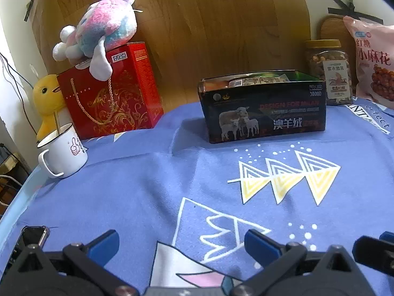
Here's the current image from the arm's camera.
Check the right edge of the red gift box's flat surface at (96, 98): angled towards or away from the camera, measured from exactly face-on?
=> Towards.
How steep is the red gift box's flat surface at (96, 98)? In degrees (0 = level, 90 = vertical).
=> 87 degrees.
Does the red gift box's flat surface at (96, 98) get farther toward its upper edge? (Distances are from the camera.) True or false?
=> False.
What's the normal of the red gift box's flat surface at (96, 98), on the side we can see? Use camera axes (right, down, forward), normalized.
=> x=-0.07, y=0.49, z=-0.87
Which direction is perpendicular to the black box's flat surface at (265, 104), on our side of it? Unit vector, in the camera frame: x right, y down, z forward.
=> x=-0.04, y=0.47, z=-0.88
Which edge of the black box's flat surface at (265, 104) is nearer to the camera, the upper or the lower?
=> Upper.
